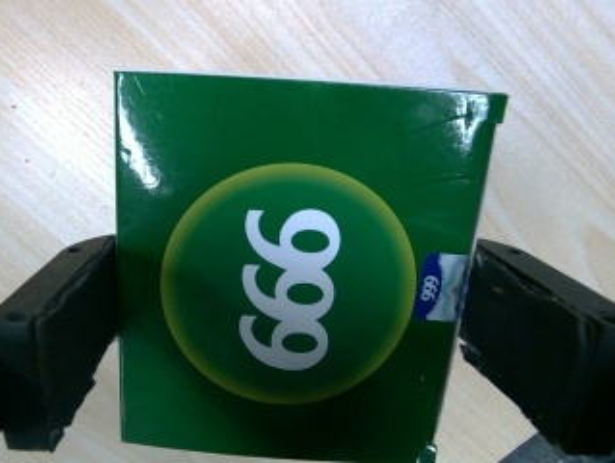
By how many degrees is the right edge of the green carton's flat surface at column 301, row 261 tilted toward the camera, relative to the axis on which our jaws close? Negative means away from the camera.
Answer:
3
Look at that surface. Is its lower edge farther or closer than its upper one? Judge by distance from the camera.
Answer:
Farther
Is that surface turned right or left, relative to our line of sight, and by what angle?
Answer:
Right by 4°
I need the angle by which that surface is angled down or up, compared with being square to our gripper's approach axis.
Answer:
Up by 4°
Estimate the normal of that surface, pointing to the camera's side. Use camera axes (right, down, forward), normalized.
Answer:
x=0.09, y=0.24, z=-0.97
